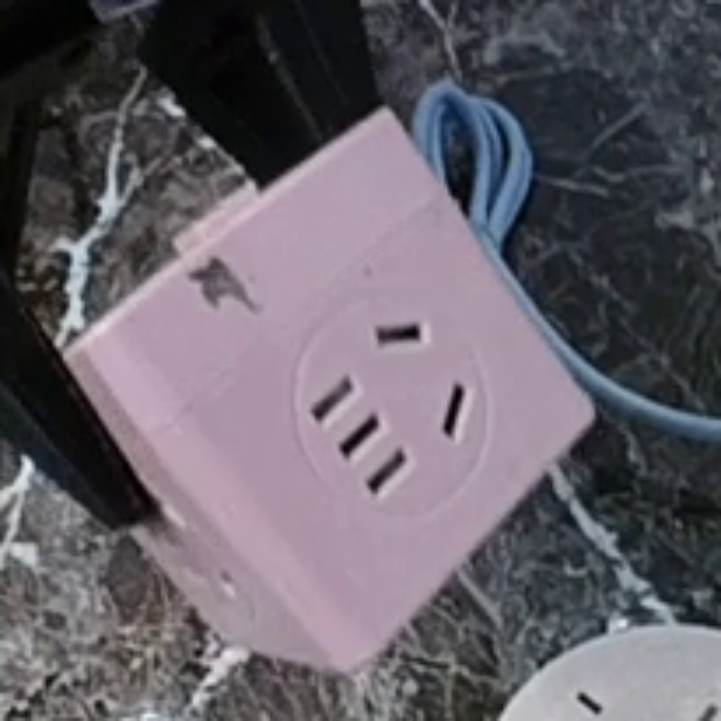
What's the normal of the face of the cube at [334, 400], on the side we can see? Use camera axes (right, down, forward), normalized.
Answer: (0.41, -0.12, -0.90)
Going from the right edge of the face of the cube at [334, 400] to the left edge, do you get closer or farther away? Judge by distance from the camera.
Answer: closer
